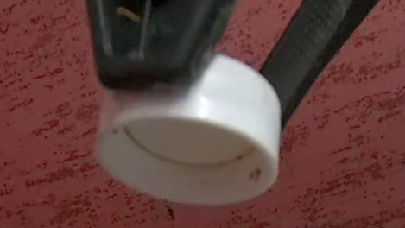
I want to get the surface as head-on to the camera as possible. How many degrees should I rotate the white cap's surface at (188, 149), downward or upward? turn it up by 59 degrees
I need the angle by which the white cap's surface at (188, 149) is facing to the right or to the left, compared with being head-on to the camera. left by 6 degrees
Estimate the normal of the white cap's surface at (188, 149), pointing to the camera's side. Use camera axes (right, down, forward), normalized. (-0.04, 0.83, -0.56)
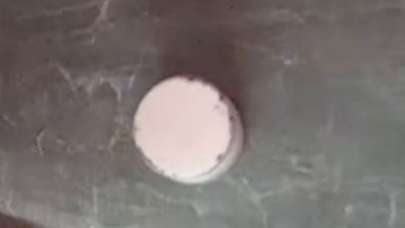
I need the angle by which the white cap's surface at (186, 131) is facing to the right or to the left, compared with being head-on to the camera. left by 6 degrees
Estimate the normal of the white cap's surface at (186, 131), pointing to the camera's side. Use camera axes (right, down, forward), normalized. (-0.09, -0.06, -0.99)
